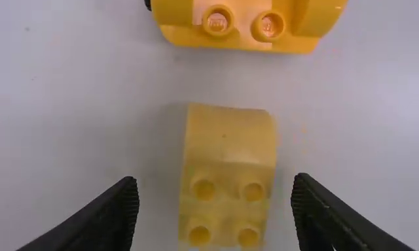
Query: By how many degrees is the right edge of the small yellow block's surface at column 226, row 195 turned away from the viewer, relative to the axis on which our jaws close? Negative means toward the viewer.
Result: 4
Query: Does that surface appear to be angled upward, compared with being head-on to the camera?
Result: Nope
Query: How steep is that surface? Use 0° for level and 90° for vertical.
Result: 4 deg
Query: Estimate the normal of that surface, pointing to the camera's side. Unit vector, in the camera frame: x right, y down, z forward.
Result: (0.04, 0.21, -0.98)
